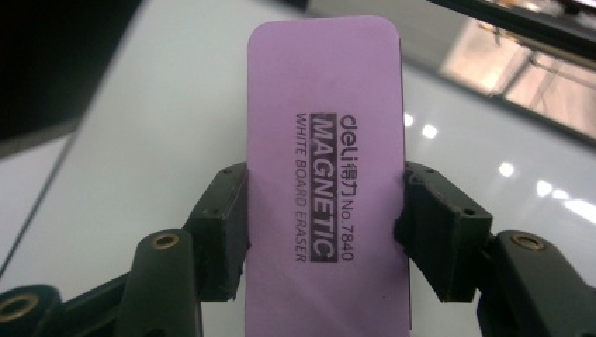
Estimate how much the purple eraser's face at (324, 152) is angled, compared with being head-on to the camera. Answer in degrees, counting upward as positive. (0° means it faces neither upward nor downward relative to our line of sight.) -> 5
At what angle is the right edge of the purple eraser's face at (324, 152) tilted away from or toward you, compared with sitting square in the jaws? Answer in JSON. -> {"direction": "toward", "degrees": 5}
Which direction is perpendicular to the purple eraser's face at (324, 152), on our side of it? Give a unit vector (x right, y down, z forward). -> (-0.08, -0.03, -1.00)
